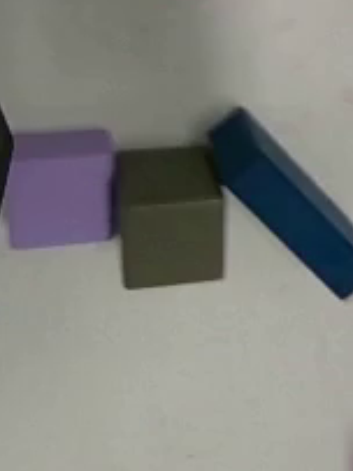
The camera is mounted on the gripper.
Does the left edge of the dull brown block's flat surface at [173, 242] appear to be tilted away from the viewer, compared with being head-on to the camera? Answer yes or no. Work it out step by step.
Normal (right, down, forward): (0.14, 0.54, -0.83)
Result: No

